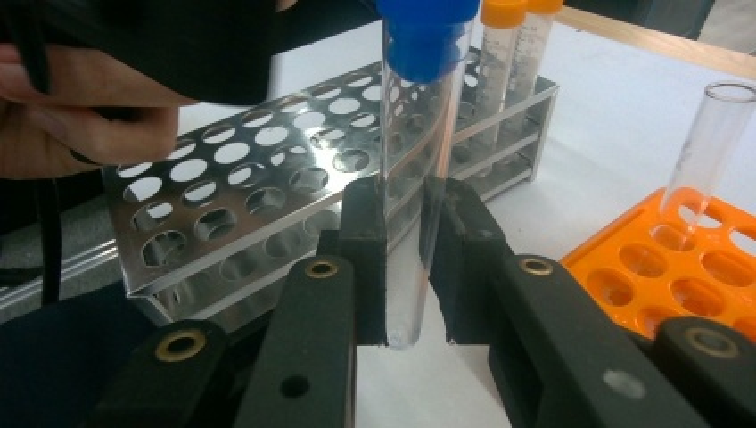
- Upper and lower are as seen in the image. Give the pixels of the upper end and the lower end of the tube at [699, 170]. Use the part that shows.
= [734, 83] and [669, 247]
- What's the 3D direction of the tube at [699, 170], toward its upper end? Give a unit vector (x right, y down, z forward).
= [-0.27, -0.68, -0.68]
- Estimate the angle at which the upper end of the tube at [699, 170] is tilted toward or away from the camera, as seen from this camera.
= Toward by 41°.
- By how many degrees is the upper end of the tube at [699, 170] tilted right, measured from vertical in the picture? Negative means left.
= 22
